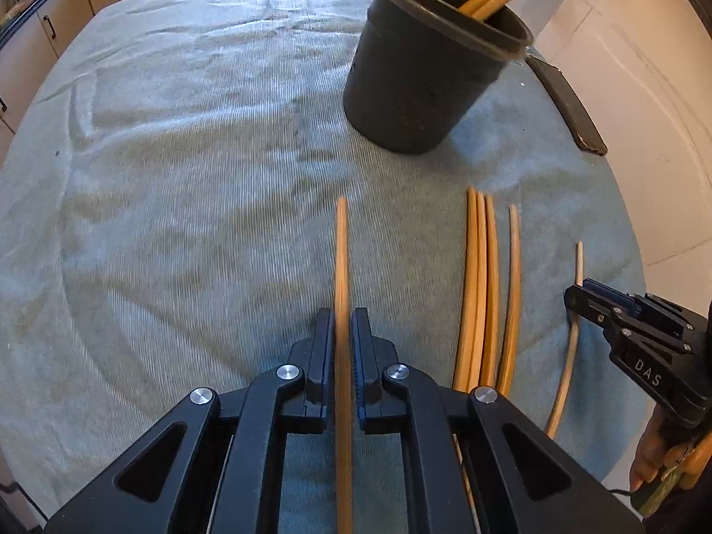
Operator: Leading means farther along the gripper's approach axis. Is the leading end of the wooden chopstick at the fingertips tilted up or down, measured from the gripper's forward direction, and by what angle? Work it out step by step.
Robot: Ends: upper (341, 197); lower (344, 533)
Axis, lower to upper (right, down, forward): (-0.02, -0.97, 0.25)
Fingers: (-0.05, -0.34, 0.94)
Result: 56° up.
